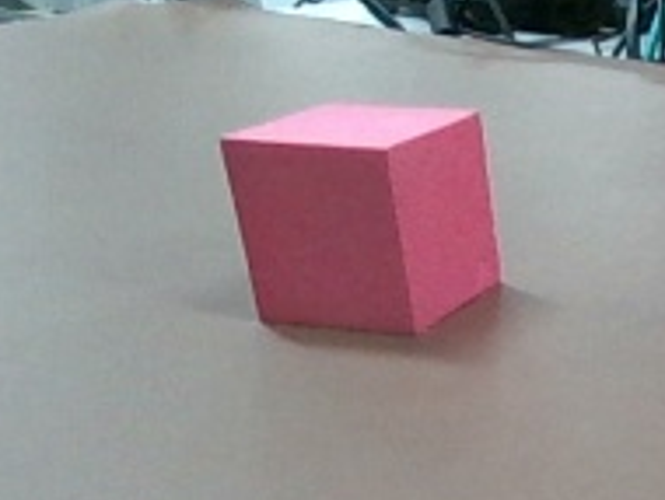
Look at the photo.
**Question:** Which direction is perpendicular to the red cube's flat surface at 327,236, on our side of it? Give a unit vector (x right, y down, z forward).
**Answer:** (-0.54, 0.30, -0.79)

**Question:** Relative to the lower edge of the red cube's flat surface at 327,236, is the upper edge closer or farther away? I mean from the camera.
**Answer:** closer

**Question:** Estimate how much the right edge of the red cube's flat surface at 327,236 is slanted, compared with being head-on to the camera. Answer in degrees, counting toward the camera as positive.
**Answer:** 35

